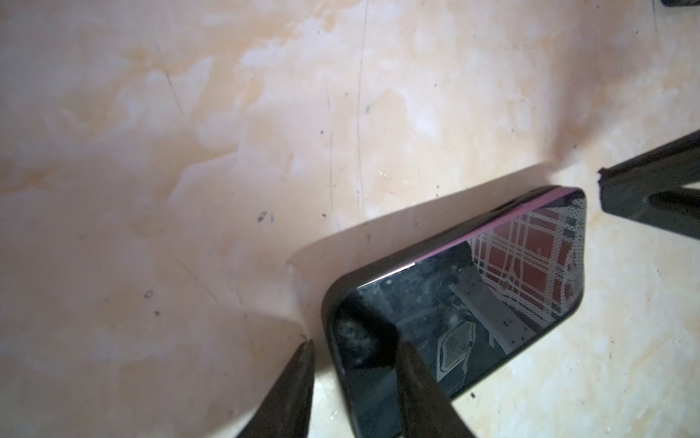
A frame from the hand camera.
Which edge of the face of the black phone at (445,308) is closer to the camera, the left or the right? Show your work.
Normal (right, down, forward): [0.32, 0.08, -0.94]
Result: left
